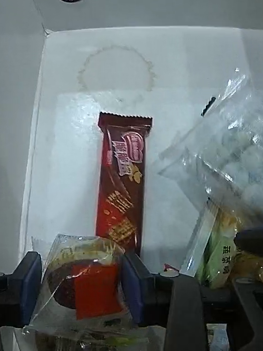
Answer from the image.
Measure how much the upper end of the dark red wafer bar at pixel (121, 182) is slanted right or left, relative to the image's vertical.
6 degrees right
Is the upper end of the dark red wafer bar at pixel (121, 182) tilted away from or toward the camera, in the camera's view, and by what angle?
22 degrees away from the camera
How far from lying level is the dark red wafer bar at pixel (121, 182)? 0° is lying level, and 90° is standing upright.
2 degrees
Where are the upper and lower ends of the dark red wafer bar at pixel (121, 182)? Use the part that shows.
(128, 113) and (113, 252)
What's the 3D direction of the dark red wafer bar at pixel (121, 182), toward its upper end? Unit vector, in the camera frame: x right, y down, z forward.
(0.09, -0.92, 0.38)
